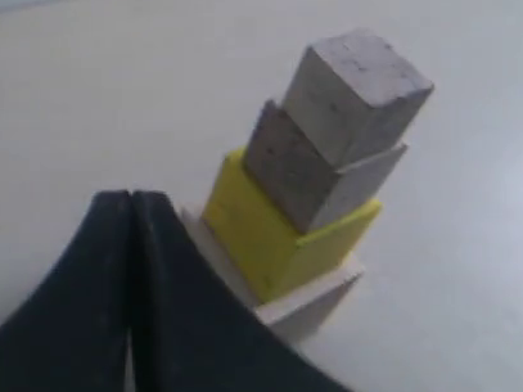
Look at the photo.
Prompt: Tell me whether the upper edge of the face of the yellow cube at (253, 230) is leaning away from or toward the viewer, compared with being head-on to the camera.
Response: toward the viewer

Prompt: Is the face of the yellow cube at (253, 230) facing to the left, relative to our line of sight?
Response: yep

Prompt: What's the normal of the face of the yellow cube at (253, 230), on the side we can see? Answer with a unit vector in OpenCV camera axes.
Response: x=-0.71, y=0.38, z=-0.59

